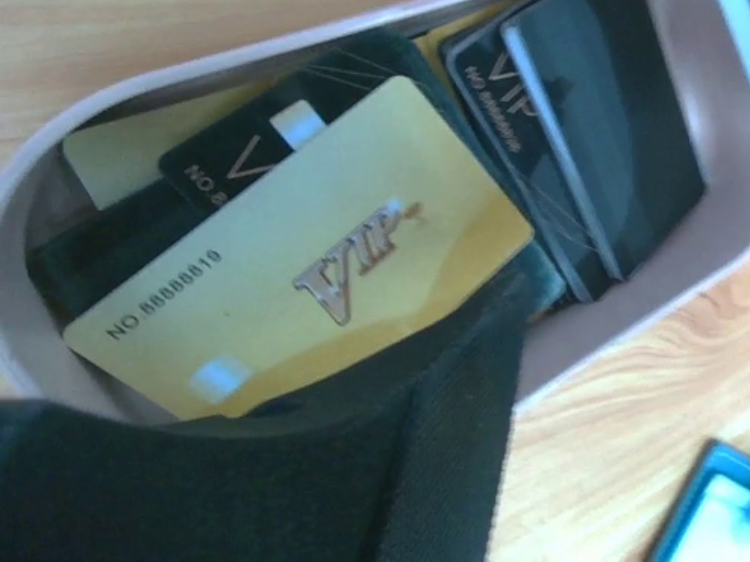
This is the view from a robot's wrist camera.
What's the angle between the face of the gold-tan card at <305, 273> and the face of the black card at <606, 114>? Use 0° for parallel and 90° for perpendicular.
17°
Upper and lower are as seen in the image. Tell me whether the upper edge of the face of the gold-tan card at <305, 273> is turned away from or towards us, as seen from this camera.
towards us
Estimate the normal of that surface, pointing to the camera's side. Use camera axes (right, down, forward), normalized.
x=0.18, y=0.30, z=-0.94
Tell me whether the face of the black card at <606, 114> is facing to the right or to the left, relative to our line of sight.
to the right
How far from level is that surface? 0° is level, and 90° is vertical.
12°
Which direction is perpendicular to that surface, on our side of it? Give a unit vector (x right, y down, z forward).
x=0.44, y=0.19, z=-0.87
